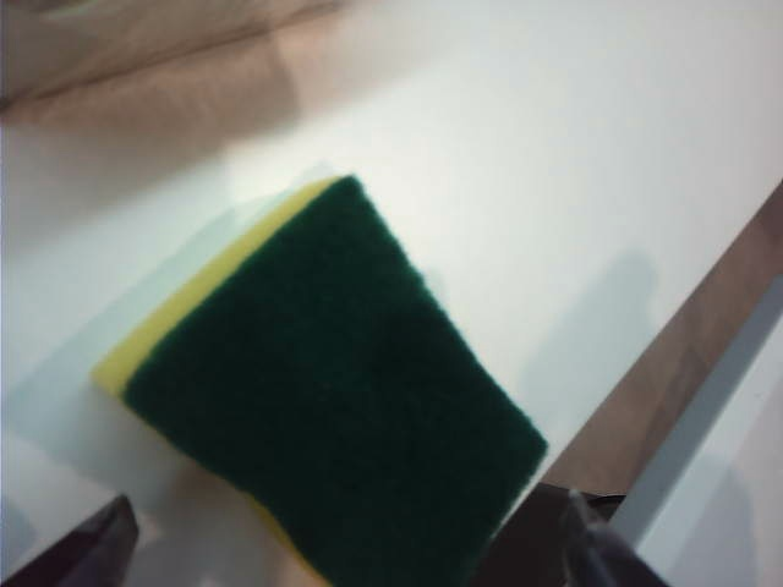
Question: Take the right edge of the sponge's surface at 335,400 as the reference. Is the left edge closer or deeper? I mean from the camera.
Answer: closer

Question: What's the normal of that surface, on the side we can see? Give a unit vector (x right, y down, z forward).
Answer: (0.58, -0.02, -0.82)

